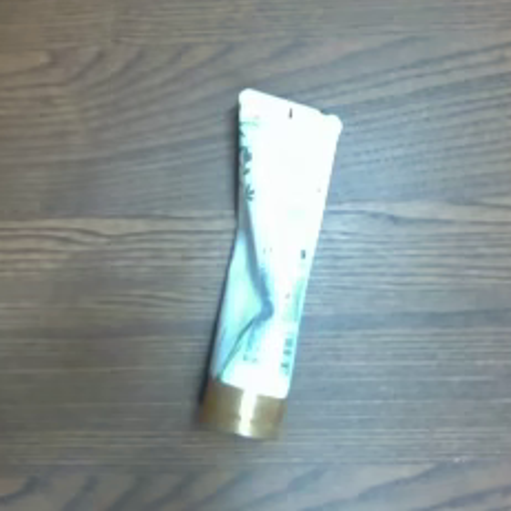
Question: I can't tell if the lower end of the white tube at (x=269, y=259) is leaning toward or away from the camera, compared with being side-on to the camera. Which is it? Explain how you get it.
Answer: Ends: lower (x=240, y=434); upper (x=296, y=97)
Axis, upper to lower (right, down, forward): x=-0.18, y=0.97, z=-0.18
Result: toward

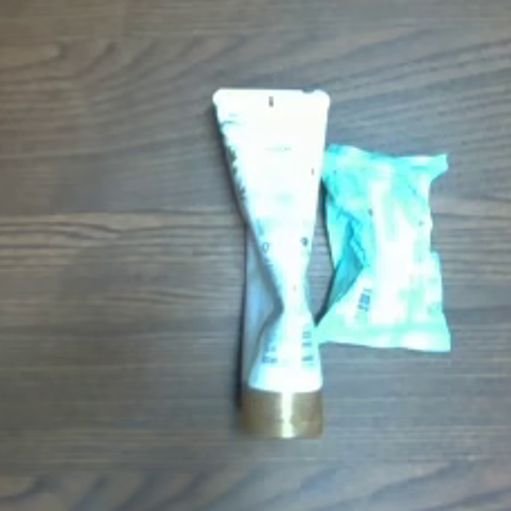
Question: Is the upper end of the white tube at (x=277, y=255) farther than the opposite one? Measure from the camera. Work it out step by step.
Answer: Ends: upper (x=271, y=88); lower (x=283, y=436)
Axis, lower to upper (right, down, forward): x=-0.02, y=-0.99, z=0.14
Result: yes

